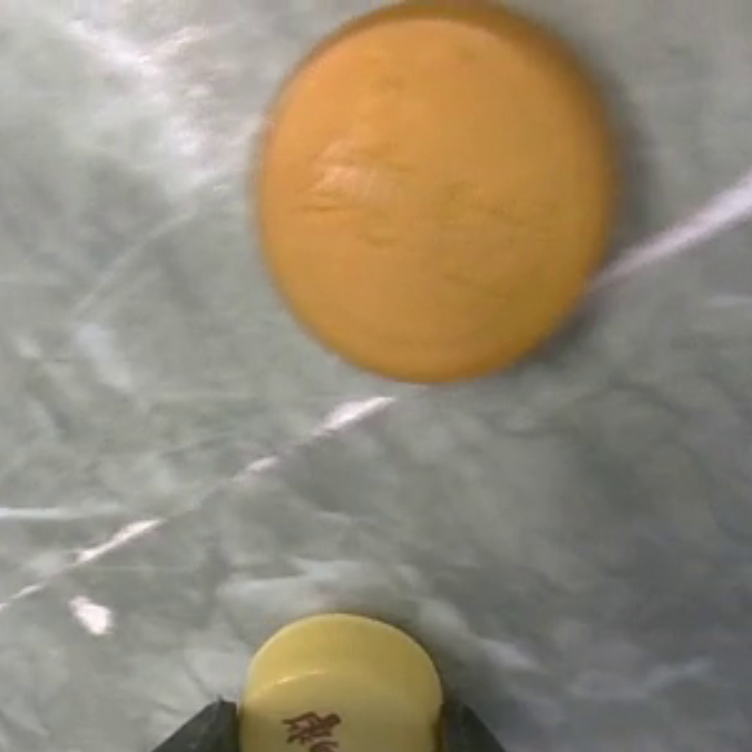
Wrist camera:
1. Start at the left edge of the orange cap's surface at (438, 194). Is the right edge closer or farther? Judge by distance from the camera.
closer
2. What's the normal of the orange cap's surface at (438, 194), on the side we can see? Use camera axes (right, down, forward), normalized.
x=-0.23, y=0.26, z=-0.94
